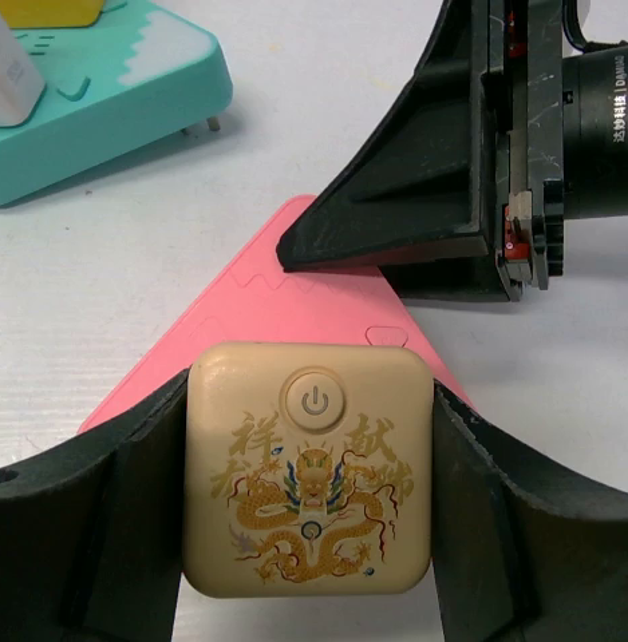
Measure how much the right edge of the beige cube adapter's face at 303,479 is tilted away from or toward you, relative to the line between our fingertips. Away from me by 3°
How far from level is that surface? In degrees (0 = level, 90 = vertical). 19°
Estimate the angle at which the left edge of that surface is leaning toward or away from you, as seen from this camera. Away from me by 1°
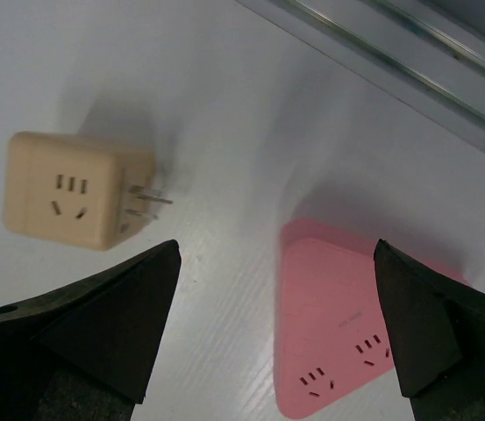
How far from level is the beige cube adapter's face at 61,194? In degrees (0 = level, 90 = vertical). 4°
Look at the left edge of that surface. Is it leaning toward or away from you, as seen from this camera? Away from me
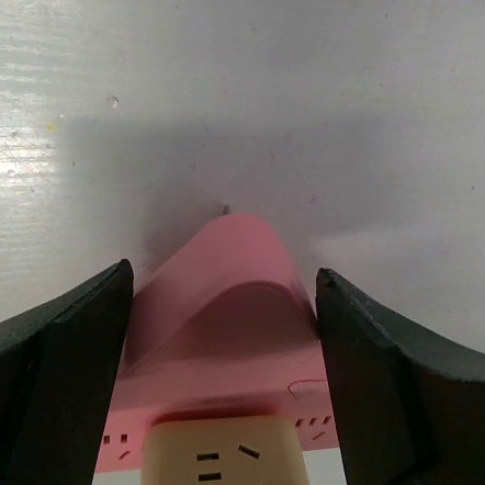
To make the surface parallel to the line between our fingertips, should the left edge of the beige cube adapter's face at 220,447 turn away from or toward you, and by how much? Turn it away from me by 6°
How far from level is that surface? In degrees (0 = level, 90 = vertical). 81°
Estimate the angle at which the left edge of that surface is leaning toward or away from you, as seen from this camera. Toward me by 4°
